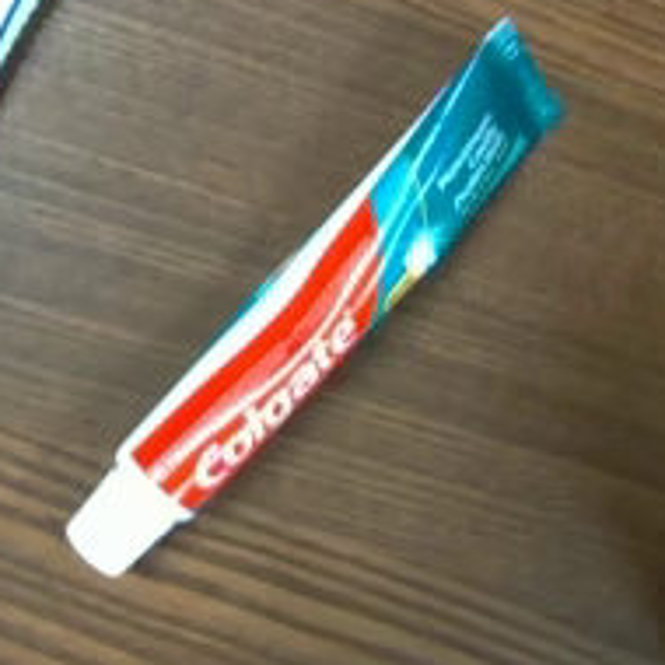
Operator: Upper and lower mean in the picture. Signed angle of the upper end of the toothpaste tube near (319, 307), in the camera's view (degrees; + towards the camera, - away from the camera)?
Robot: -1
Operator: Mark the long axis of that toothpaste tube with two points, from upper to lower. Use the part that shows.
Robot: (548, 58) and (87, 561)
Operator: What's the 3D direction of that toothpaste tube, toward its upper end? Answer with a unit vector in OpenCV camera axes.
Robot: x=0.68, y=-0.74, z=0.00
